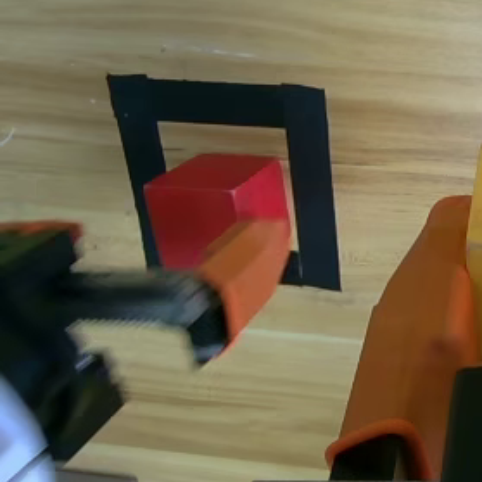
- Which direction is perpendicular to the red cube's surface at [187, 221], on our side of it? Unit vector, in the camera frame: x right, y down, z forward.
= [-0.45, 0.46, -0.77]
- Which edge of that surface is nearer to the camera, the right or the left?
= Right.
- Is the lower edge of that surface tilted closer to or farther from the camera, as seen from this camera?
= Farther.
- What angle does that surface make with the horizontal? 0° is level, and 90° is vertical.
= 1°.
